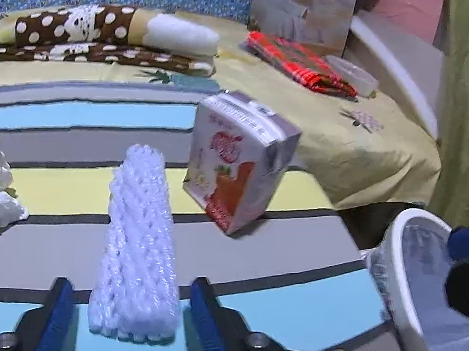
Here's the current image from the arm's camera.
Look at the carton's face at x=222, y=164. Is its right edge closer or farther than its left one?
Closer
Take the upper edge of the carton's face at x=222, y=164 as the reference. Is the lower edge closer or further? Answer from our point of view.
Further
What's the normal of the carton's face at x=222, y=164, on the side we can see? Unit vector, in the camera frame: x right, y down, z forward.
x=-0.68, y=0.30, z=-0.67
